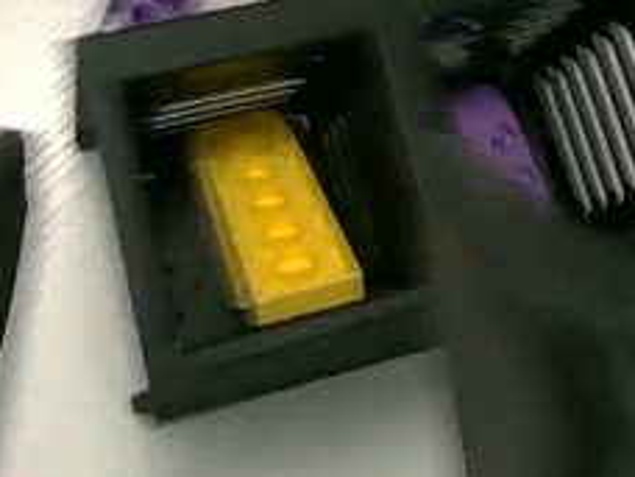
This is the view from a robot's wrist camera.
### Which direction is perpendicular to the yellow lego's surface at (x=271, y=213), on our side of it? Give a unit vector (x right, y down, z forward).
[-0.03, -0.75, -0.66]

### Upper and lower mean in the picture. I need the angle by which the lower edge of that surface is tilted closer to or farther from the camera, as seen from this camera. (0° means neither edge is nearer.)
50 degrees closer

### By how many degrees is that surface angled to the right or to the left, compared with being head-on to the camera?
5 degrees left

